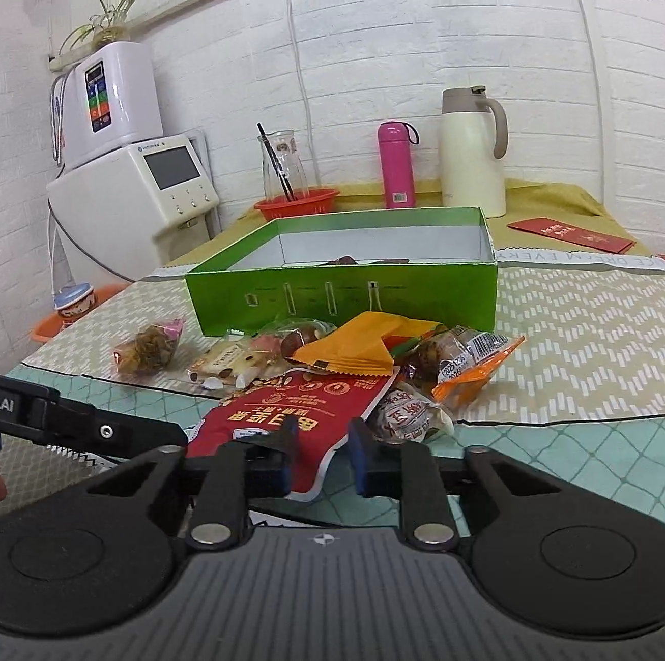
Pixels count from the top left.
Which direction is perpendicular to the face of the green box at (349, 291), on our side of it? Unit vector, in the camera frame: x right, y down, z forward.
(-0.31, 0.50, -0.81)
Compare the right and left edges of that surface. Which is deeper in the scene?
The left edge
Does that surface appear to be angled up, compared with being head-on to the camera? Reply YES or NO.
NO
